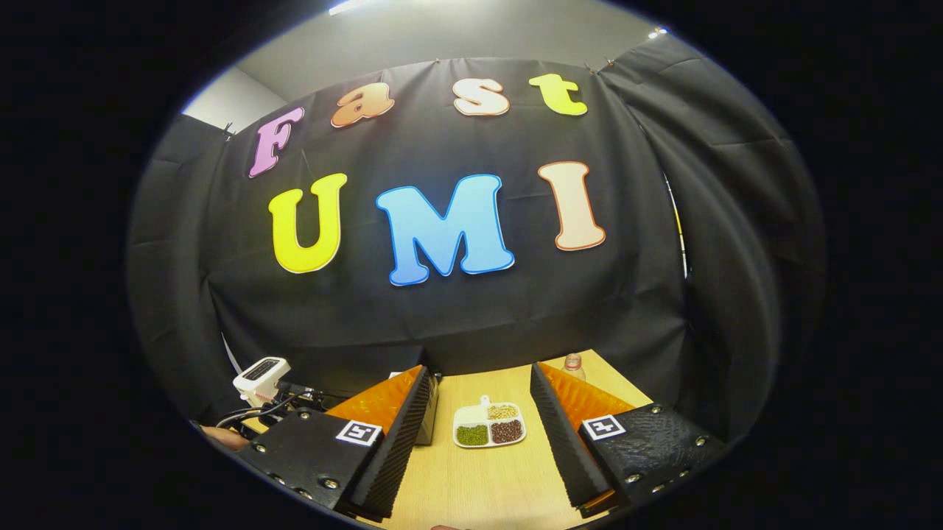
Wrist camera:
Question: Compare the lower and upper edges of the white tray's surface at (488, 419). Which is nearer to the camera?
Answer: lower

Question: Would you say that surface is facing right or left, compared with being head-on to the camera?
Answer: left

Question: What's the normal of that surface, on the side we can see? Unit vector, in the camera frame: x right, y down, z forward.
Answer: [-0.15, -0.98, -0.15]

